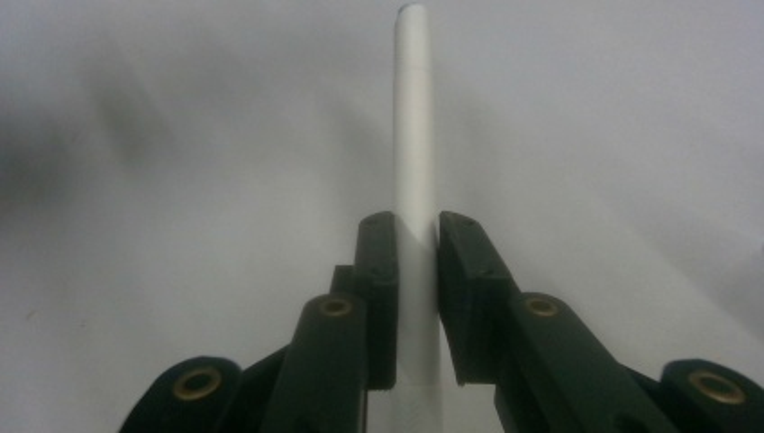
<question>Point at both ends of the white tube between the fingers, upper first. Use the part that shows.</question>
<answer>(409, 4) and (419, 432)</answer>
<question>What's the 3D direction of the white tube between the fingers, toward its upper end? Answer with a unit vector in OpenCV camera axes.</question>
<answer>x=0.00, y=-0.96, z=0.27</answer>
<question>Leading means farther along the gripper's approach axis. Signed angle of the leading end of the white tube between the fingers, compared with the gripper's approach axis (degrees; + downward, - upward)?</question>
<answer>-56</answer>
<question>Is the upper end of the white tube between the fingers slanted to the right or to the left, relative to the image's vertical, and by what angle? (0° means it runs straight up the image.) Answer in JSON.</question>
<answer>{"direction": "left", "degrees": 1}</answer>
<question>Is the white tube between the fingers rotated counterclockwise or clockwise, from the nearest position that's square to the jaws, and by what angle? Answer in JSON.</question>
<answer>{"direction": "none", "degrees": 0}</answer>
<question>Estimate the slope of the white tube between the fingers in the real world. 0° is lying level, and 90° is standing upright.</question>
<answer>11°.</answer>
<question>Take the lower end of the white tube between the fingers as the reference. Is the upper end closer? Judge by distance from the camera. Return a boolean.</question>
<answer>False</answer>
